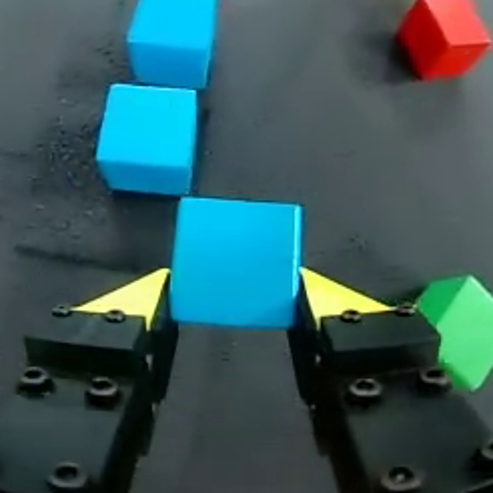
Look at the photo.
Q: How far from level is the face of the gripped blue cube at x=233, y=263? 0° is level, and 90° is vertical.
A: 5 degrees
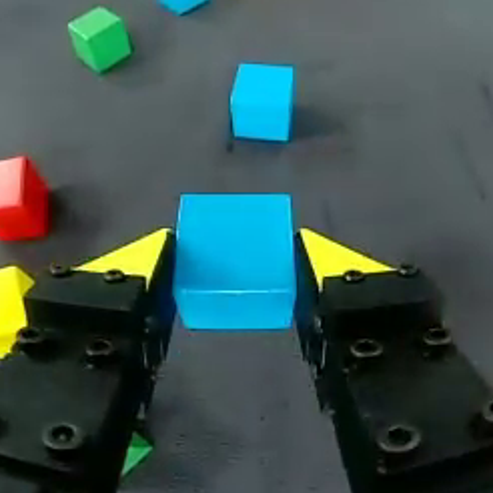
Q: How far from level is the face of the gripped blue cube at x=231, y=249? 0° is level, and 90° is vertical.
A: 5 degrees
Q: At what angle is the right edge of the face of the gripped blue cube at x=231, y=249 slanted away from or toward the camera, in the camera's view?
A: Toward by 3 degrees
